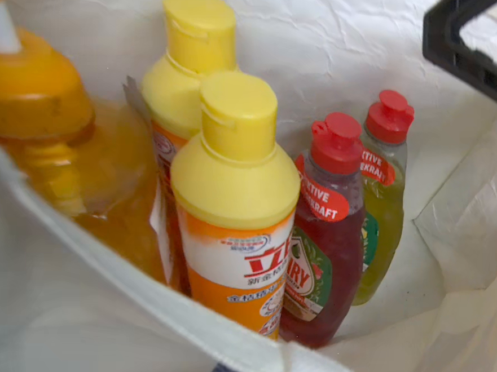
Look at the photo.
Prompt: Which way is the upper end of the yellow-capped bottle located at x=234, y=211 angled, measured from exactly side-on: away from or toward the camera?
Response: Toward

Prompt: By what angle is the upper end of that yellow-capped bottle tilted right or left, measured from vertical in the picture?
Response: 3 deg left

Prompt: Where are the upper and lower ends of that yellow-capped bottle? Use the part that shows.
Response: x=227, y=69 and x=241, y=342

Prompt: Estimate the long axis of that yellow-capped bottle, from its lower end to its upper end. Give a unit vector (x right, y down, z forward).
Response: [0.02, -0.82, -0.57]

